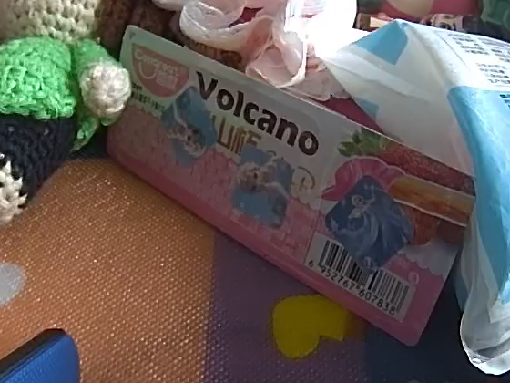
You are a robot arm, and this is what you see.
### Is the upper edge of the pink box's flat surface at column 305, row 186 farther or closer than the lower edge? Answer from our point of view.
Closer

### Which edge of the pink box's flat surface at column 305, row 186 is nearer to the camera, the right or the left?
The right edge

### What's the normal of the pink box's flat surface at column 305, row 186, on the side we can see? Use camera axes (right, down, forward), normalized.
[-0.65, 0.15, -0.75]

